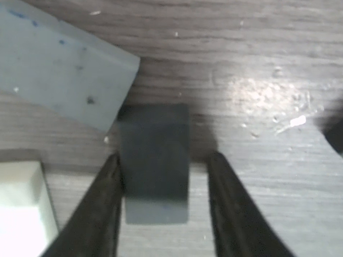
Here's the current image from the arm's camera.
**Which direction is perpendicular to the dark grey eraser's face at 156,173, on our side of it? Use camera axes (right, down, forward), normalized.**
x=0.06, y=0.58, z=-0.81

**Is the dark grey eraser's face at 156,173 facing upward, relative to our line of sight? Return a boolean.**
False

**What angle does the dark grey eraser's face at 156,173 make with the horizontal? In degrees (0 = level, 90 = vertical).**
4 degrees

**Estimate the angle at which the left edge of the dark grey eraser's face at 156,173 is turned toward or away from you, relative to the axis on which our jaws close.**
1 degree toward me

